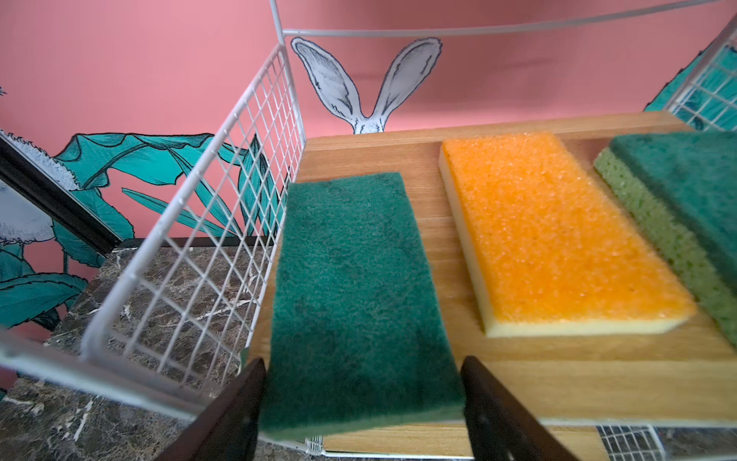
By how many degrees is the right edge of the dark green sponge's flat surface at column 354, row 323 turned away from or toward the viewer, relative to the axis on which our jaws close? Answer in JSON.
{"direction": "toward", "degrees": 6}
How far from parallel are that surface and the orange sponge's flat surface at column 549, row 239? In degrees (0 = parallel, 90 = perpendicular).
2°
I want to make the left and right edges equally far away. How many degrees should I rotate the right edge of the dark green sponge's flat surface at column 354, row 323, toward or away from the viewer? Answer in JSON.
{"turn": "away", "degrees": 7}
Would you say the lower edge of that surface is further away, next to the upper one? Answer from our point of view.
no
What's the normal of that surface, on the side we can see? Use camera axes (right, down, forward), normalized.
[-0.07, -0.62, -0.78]
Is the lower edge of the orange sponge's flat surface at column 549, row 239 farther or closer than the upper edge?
closer
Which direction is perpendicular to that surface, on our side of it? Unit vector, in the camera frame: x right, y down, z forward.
[-0.10, -0.63, -0.77]
